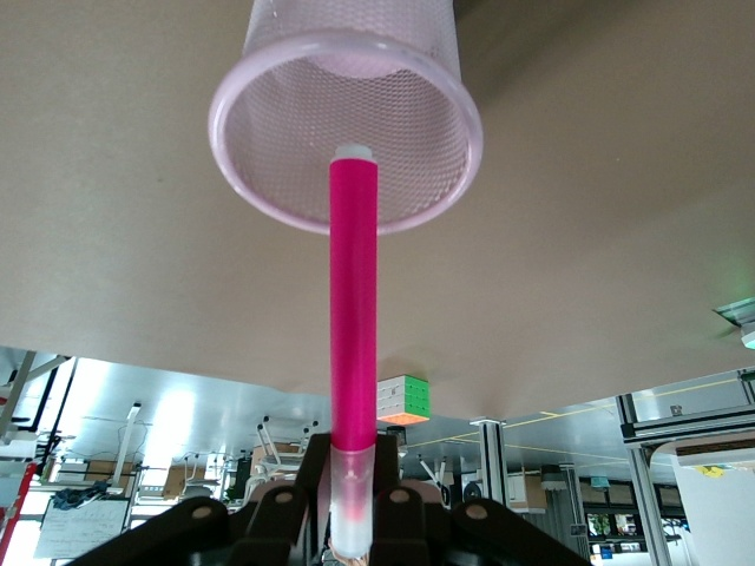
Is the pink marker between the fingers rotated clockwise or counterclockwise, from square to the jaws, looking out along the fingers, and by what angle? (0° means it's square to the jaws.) Clockwise by 2°
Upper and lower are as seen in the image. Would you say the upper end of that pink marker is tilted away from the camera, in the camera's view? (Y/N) N
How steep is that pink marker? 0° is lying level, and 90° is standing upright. 56°
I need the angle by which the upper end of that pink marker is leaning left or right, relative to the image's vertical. 0°
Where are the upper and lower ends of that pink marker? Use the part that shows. (353, 144) and (353, 565)
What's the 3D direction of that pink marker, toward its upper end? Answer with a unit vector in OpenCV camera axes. [0.01, -0.99, -0.11]
